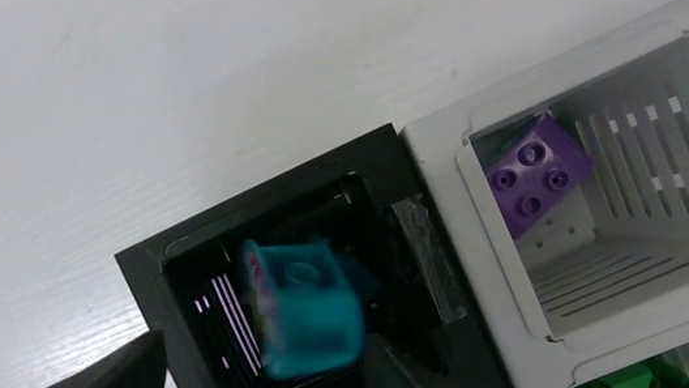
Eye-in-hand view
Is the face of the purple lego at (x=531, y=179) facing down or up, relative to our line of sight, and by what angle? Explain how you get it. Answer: Normal (right, down, forward): (0.14, -0.11, -0.98)
Result: 8° up
